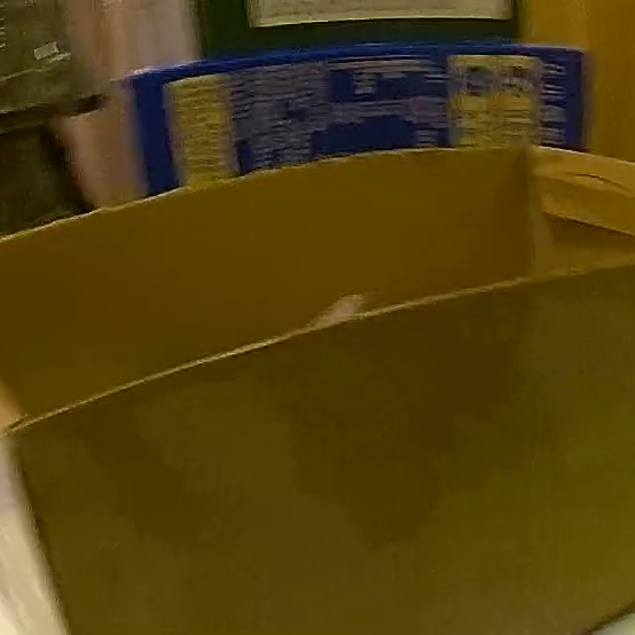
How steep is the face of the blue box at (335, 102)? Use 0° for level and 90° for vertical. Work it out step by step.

Normal (right, down, forward): [0.27, 0.28, -0.92]
Up: [-0.07, -0.95, -0.29]
Result: 89°

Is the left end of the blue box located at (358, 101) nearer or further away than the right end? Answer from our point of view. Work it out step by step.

Ends: left (134, 138); right (585, 94)
Axis, right to left (right, down, forward): [-0.96, 0.19, -0.22]
Result: nearer

